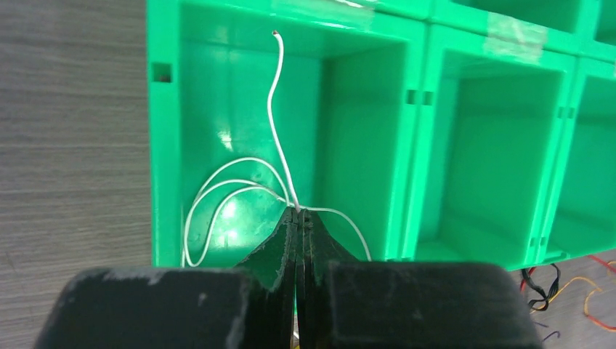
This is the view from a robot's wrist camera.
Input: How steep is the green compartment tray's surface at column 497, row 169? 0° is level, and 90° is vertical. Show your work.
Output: Normal (right, down, forward): (-0.91, 0.04, -0.42)
Up: (0.37, 0.22, -0.90)
Result: 87 deg
